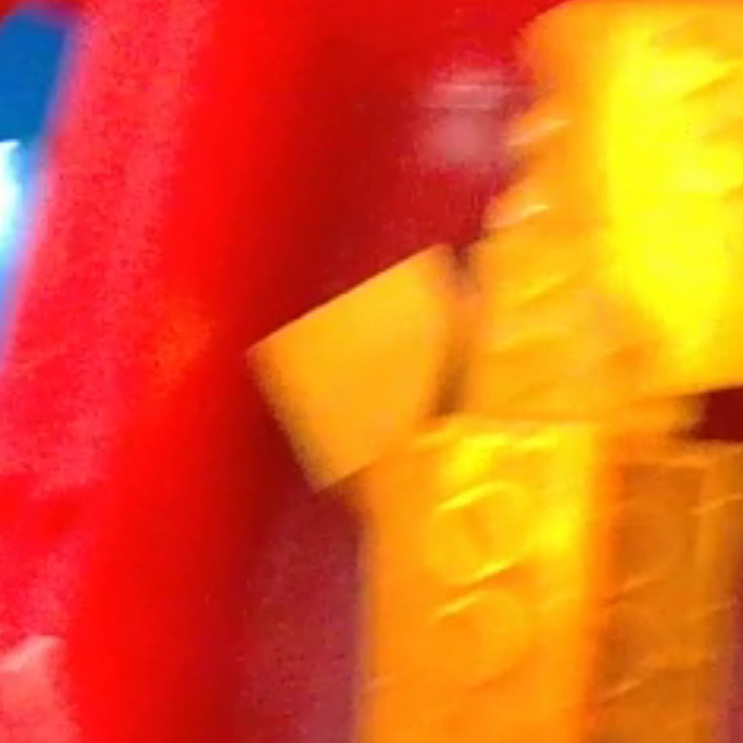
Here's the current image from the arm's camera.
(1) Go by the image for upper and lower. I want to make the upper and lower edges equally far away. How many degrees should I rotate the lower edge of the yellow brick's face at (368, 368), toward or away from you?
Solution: turn it away from me by 23°
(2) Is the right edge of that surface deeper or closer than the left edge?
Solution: closer
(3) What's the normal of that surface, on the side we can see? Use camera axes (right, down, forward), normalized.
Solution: (-0.16, -0.39, -0.91)
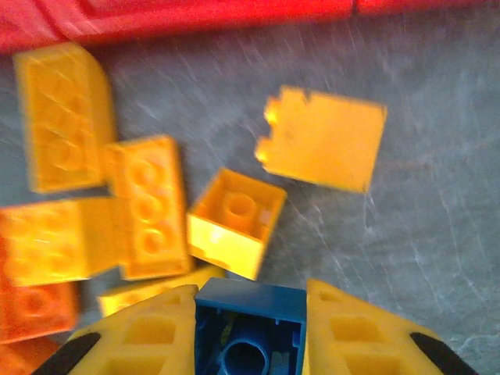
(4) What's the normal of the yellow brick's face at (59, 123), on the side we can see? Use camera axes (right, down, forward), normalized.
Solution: (-0.16, 0.02, -0.99)
